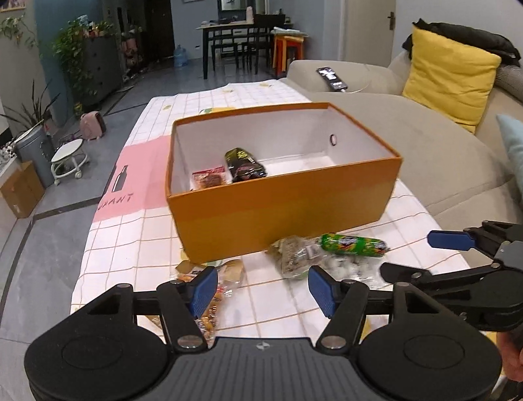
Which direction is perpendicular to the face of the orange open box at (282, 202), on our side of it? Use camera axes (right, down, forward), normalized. (0.26, 0.62, -0.74)
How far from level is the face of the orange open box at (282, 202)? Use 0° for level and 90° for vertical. 90°
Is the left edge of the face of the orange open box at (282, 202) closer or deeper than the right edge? closer
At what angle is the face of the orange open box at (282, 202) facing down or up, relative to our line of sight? down by 42°
